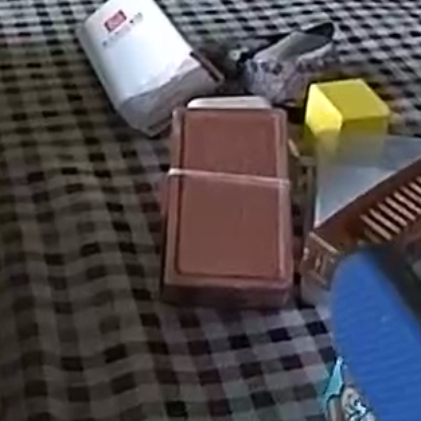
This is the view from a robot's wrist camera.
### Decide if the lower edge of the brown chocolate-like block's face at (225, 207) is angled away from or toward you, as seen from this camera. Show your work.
Normal (right, down, forward): [0.07, -0.52, -0.85]
Result: toward

